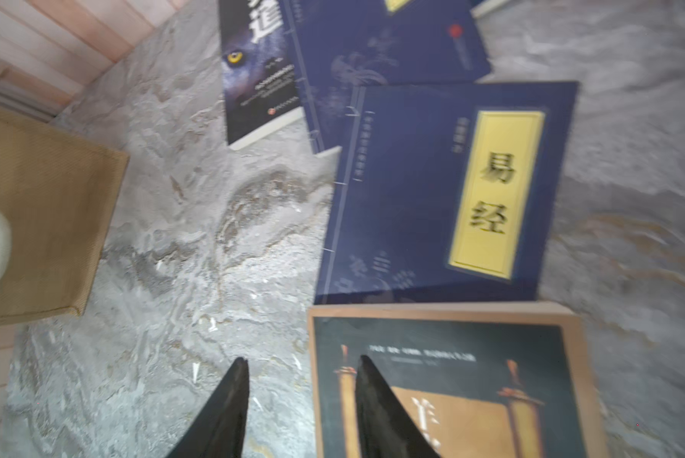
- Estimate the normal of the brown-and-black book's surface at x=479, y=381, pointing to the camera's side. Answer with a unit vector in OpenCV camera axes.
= x=-0.36, y=-0.06, z=-0.93
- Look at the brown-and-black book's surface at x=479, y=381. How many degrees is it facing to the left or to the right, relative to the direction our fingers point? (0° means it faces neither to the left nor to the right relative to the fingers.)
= left by 33°
